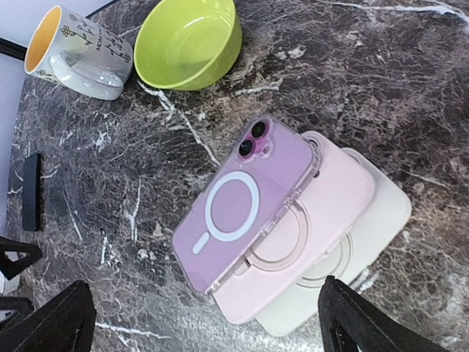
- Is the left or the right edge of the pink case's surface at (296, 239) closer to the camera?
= right
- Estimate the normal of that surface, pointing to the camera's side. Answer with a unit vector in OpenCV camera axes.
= [-0.58, -0.21, -0.79]
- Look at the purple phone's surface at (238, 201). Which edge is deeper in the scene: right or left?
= left
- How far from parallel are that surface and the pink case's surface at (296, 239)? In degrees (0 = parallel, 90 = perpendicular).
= 7 degrees
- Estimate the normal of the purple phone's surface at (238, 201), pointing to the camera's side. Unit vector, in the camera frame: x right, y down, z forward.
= [-0.64, -0.27, -0.72]
